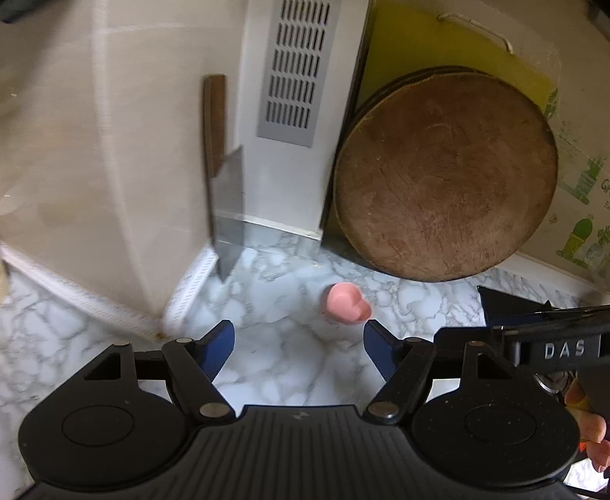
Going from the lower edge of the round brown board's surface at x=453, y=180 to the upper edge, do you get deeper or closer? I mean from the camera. closer
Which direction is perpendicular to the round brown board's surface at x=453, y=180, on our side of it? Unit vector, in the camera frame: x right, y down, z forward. (-0.09, 0.69, -0.72)
